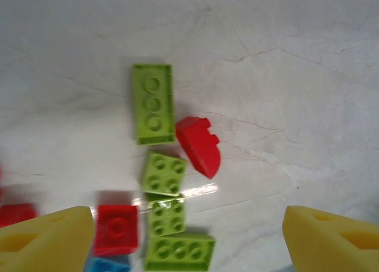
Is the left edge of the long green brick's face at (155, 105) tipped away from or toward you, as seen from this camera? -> toward me
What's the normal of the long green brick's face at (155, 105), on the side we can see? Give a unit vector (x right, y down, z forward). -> x=0.34, y=0.10, z=-0.94
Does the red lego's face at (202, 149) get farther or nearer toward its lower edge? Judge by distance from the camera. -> farther
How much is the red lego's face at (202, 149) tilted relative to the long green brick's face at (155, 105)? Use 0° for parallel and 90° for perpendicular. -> 4 degrees
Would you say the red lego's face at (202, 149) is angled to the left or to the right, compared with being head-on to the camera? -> to the right
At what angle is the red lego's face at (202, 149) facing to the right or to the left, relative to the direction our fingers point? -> 25 degrees to the right
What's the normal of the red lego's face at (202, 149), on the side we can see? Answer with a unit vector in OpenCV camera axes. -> x=0.40, y=0.09, z=-0.91
